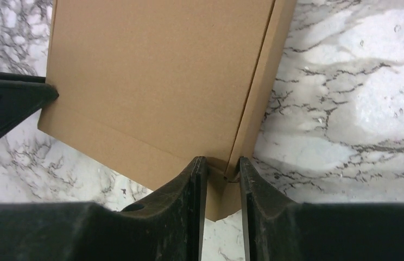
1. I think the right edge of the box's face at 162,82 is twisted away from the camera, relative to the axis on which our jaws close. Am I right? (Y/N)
N
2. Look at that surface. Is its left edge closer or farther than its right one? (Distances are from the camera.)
Farther
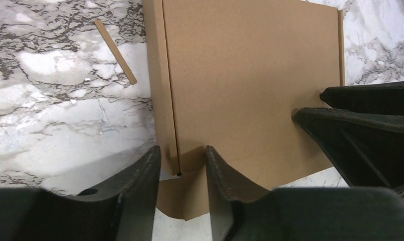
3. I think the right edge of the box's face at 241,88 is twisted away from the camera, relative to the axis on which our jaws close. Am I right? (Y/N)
Y
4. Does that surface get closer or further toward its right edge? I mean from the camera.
Further
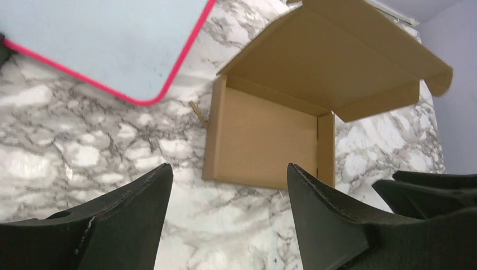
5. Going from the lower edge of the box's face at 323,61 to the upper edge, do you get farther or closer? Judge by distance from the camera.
Closer
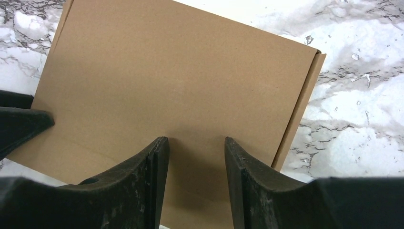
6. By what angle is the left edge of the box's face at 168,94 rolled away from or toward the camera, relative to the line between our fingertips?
4° away from the camera
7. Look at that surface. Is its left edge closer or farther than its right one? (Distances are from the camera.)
Farther
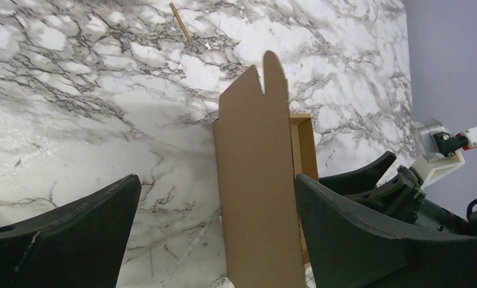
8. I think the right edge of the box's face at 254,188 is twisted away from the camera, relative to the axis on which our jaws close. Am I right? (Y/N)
N
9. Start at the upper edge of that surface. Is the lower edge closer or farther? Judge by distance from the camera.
Farther
